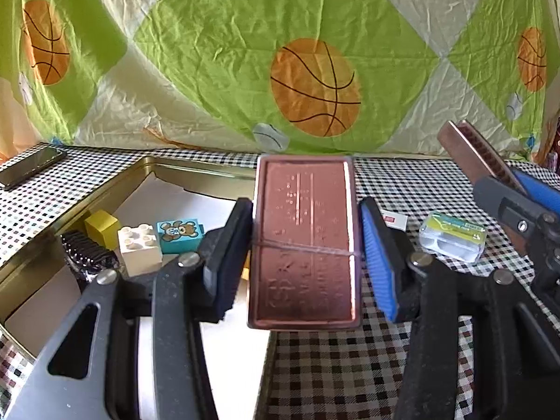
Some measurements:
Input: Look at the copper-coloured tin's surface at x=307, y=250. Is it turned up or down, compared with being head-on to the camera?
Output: up
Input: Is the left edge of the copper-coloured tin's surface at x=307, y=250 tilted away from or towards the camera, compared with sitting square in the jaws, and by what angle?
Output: 2° away
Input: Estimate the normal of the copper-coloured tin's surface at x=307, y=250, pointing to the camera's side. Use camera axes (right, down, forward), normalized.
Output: [-0.09, -0.36, -0.93]
